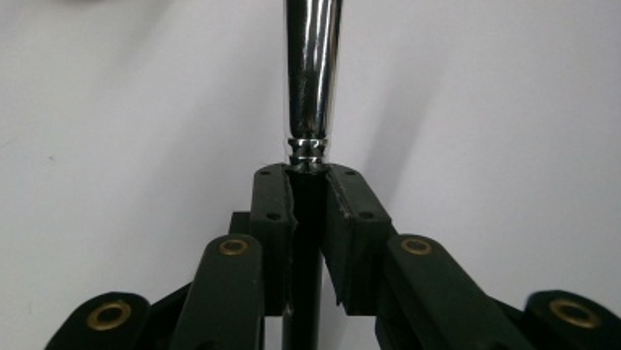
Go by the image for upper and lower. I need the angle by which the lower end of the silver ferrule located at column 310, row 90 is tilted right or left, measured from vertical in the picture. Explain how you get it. Ends: lower column 305, row 169; upper column 316, row 0
Result: 4 degrees left
